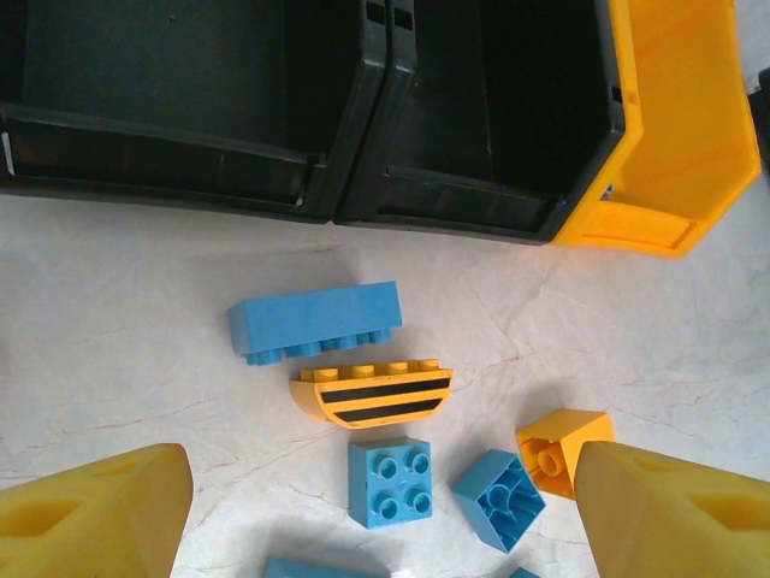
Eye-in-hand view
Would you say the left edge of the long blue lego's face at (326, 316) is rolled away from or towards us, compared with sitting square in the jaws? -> Towards us.
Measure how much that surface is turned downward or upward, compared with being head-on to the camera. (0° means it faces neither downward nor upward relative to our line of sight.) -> 5° upward.
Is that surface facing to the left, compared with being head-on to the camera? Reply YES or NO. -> NO
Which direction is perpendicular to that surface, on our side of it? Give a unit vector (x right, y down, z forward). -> (0.48, -0.13, -0.87)
